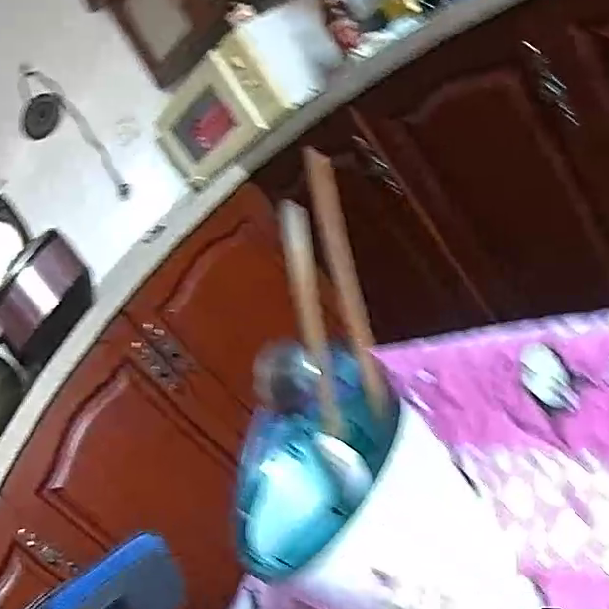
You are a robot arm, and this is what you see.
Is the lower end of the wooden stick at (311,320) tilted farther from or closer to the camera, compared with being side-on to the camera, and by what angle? Farther from the camera by 5°
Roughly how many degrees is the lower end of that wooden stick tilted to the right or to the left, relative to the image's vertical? To the right by 11°
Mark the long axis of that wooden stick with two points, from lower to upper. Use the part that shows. (339,439) and (291,199)
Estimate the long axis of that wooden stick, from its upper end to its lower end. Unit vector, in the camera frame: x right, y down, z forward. [0.23, 0.97, 0.05]
